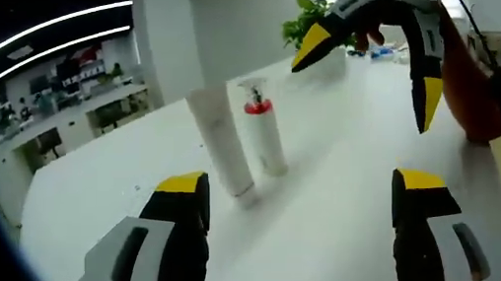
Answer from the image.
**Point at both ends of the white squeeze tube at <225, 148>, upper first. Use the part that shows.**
<205, 88> and <249, 205>

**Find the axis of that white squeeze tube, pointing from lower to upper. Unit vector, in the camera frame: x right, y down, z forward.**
(-0.26, -0.87, -0.42)

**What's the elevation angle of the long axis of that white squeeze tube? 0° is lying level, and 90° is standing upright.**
87 degrees

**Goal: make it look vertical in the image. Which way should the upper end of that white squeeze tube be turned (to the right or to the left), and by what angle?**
turn it to the right by 21 degrees

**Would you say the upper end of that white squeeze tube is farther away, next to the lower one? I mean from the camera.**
no

